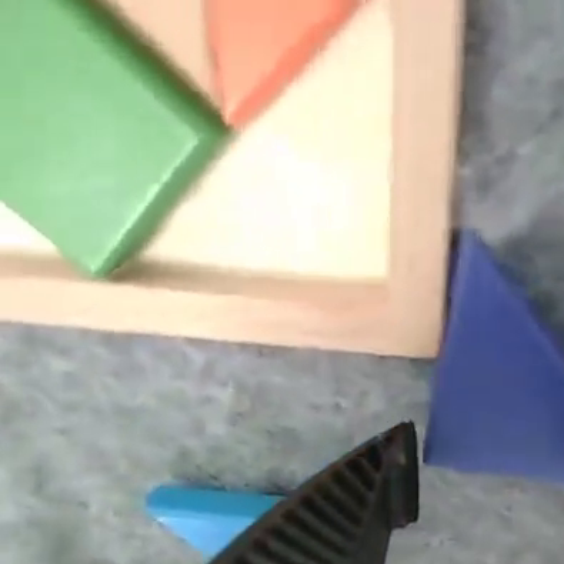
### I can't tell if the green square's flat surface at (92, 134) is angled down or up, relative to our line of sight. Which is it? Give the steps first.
Normal (right, down, forward): x=-0.28, y=0.36, z=-0.89
Result: Down

